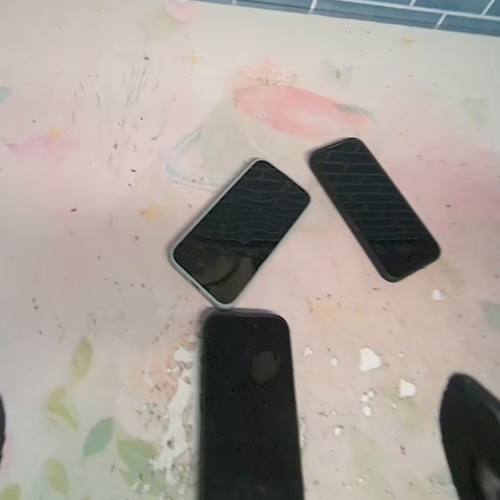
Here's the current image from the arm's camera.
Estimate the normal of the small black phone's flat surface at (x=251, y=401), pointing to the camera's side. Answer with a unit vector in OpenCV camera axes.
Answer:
x=0.22, y=-0.39, z=-0.89
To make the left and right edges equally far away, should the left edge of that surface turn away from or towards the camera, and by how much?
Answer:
Turn it away from the camera by 13 degrees
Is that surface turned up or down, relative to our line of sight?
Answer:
Up
